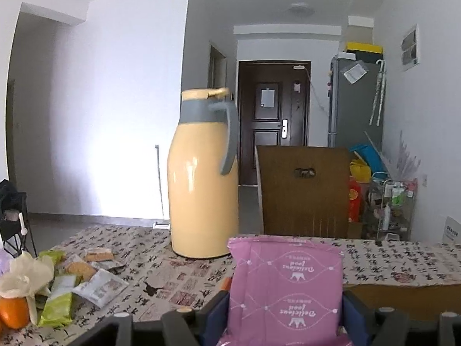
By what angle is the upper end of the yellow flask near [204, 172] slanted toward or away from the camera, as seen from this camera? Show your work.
Ends: upper [214, 86]; lower [199, 259]
Axis, lower to upper (right, down, forward): [0.09, -0.99, -0.10]
Result: toward by 6 degrees
